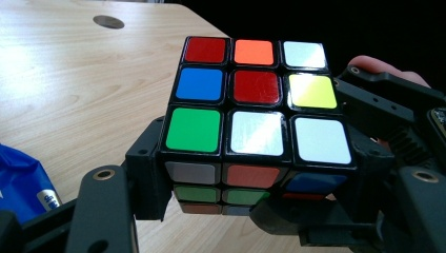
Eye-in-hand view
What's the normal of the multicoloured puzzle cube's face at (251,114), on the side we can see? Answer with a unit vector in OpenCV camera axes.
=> x=0.00, y=-0.52, z=-0.86
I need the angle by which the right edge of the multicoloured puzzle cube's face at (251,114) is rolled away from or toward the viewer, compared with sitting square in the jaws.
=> 0°
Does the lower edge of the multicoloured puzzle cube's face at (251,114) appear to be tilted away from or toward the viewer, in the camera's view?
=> toward
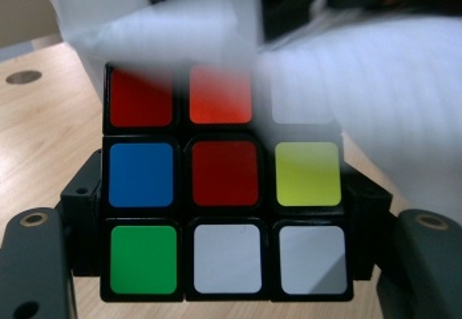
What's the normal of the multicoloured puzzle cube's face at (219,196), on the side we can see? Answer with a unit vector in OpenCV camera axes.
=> x=0.14, y=-0.07, z=-0.99
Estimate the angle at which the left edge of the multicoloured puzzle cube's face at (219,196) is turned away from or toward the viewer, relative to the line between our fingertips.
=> away by 2°
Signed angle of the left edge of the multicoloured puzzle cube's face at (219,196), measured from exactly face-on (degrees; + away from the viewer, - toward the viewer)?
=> -6
